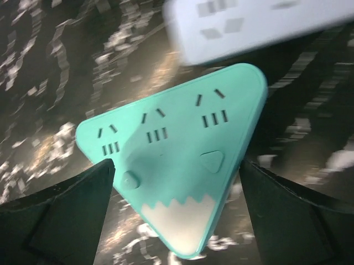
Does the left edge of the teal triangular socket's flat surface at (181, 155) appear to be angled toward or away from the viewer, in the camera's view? Away
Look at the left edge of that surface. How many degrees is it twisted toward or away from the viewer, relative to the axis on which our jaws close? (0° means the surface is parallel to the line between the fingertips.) Away by 22 degrees
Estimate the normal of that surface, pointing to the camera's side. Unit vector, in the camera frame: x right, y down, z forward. (-0.39, 0.05, -0.92)
